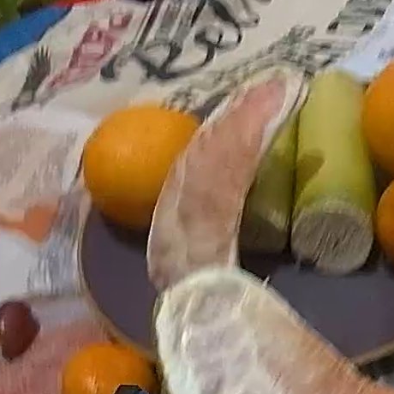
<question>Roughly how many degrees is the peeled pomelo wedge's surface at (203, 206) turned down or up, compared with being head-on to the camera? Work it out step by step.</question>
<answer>Normal (right, down, forward): x=-0.51, y=-0.13, z=-0.85
Result: up by 8 degrees</answer>
